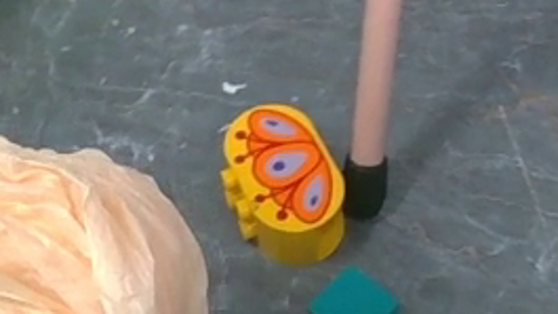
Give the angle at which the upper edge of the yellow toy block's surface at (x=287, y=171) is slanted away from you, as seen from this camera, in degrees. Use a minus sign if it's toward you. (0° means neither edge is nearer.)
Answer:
31
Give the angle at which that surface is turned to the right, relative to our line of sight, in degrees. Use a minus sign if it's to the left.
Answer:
-4
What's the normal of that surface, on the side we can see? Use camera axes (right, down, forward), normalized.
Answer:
x=-0.07, y=-0.52, z=-0.85
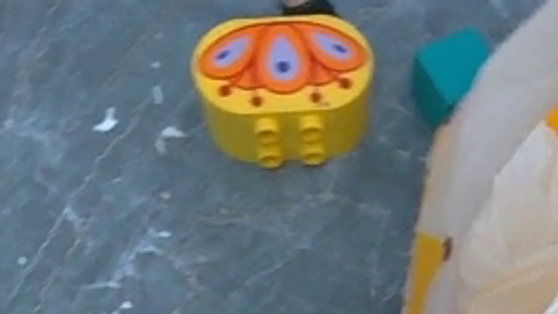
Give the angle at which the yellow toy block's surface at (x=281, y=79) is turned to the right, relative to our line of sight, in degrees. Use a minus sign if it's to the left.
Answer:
-3
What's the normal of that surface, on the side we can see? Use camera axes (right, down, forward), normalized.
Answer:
x=-0.05, y=-0.49, z=-0.87
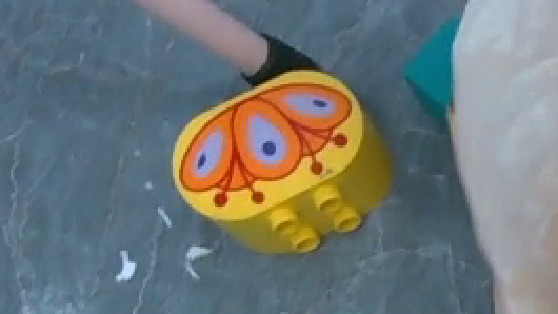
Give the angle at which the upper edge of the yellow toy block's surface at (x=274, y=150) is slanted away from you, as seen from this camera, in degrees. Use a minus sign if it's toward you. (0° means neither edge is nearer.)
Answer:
24
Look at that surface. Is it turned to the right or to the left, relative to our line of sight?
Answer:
left
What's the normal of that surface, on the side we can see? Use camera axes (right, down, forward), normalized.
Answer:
x=-0.36, y=-0.38, z=-0.85
